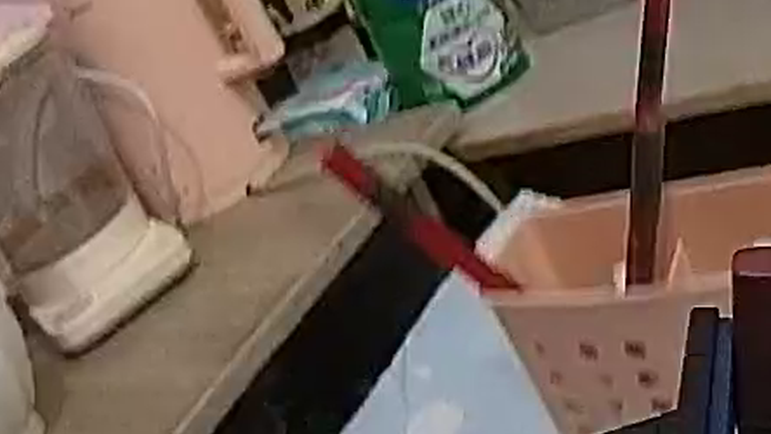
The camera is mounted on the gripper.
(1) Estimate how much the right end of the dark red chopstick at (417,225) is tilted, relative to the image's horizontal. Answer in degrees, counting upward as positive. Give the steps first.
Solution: Ends: right (513,296); left (323,152)
Result: -37
